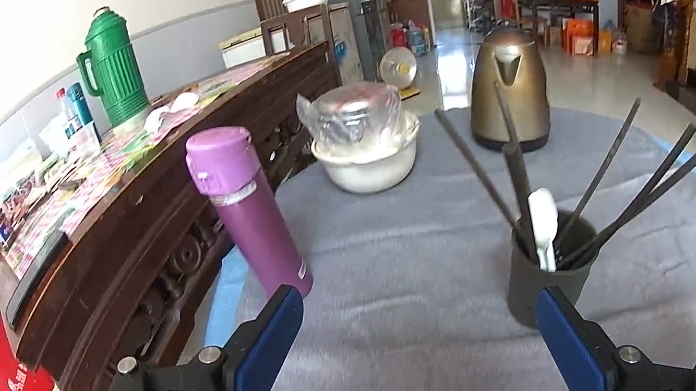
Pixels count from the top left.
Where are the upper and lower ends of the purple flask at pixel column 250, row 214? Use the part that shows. column 209, row 126 and column 300, row 299
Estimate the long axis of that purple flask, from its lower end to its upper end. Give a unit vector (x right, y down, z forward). (-0.24, -0.78, -0.58)
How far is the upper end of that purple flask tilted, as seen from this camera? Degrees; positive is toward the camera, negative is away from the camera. 35
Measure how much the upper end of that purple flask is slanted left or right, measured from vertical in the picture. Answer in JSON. {"direction": "left", "degrees": 28}
